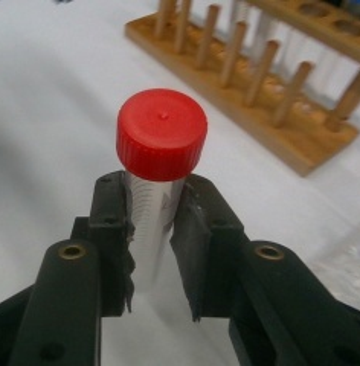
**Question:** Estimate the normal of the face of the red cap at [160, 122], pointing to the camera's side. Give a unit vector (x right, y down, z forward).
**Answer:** (0.16, -0.54, -0.83)

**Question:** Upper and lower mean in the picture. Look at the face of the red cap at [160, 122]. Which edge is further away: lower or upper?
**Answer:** upper

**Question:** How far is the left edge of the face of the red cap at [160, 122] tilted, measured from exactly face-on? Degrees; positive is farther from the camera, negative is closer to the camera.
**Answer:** -8

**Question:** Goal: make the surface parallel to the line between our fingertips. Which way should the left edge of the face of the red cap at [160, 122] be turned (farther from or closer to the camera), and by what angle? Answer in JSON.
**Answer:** {"turn": "none", "degrees": 0}

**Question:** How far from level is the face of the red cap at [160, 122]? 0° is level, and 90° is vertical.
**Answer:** 5°

